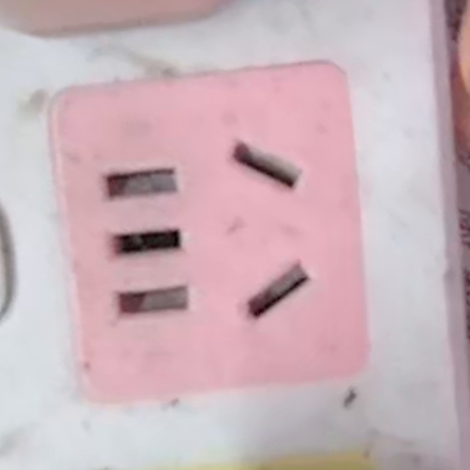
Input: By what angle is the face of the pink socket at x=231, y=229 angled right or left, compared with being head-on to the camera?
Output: 0°
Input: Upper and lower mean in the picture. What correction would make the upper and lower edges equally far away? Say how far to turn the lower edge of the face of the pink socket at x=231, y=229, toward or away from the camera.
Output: turn it toward the camera by 5°
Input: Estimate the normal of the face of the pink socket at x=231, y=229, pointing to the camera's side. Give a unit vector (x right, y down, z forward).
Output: [0.01, 0.10, -0.99]
